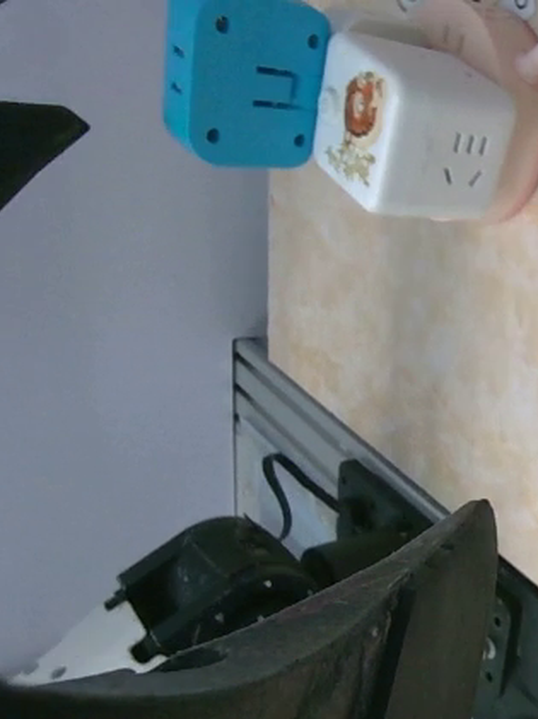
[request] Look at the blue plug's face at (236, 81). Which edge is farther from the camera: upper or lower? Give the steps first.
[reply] Normal (right, down, forward): [0.53, 0.50, -0.68]
Result: The lower edge.
